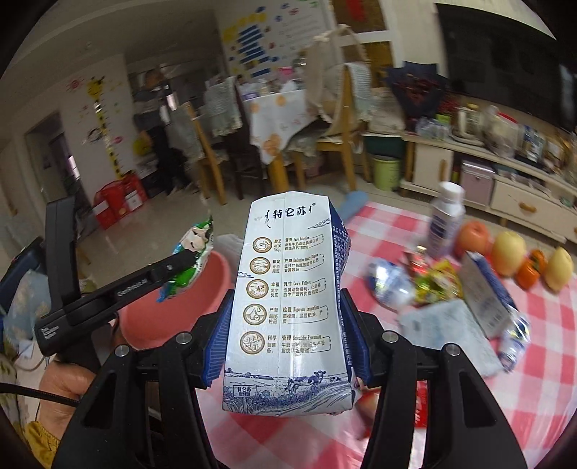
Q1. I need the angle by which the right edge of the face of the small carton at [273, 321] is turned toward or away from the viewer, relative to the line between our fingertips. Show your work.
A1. Normal (right, down, forward): (-0.12, -0.65, -0.75)
Line between the fingertips: (1.00, 0.00, 0.00)
Result: Toward by 7 degrees.

